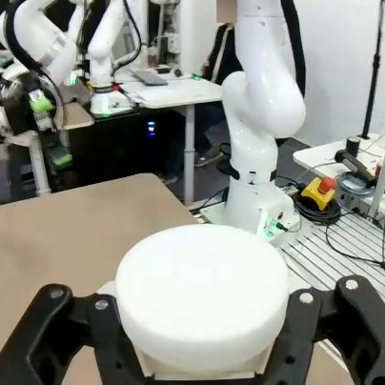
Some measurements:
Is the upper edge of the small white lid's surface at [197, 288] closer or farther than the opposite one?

farther

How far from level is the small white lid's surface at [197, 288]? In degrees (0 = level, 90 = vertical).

5 deg

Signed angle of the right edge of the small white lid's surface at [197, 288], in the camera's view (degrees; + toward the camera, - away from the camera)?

5

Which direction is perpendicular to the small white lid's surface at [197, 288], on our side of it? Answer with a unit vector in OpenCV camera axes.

x=-0.06, y=-0.88, z=-0.47

